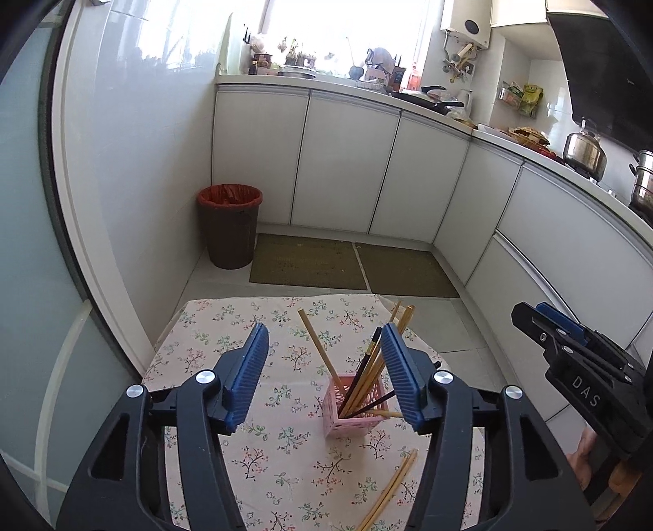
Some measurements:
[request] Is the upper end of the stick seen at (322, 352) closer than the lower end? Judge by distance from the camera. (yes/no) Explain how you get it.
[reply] Ends: upper (299, 308); lower (345, 395)
Axis, lower to upper (right, down, forward): [-0.40, -0.90, -0.18]
Result: Yes.
